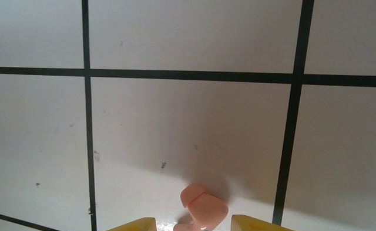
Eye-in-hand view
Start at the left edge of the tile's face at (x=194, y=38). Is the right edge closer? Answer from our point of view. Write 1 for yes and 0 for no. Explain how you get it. Normal (right, down, forward): x=-0.30, y=0.08, z=-0.95
Result: 1
